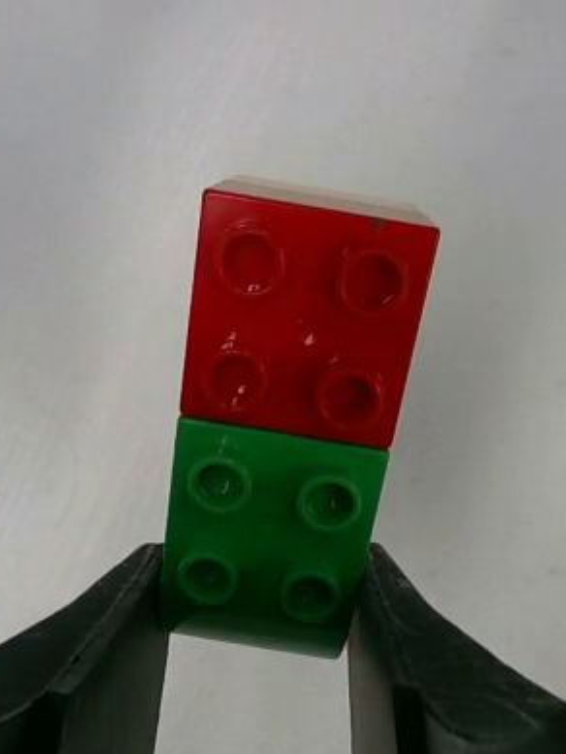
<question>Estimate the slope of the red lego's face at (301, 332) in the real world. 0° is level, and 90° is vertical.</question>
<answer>23°</answer>
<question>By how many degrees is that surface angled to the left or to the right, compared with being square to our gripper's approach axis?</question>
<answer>3° left</answer>
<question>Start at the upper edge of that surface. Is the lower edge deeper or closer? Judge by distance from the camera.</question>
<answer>Deeper</answer>
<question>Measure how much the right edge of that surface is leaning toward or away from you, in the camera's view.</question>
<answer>2° toward</answer>
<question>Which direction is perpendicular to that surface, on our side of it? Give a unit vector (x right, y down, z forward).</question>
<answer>[-0.05, 0.22, -0.97]</answer>
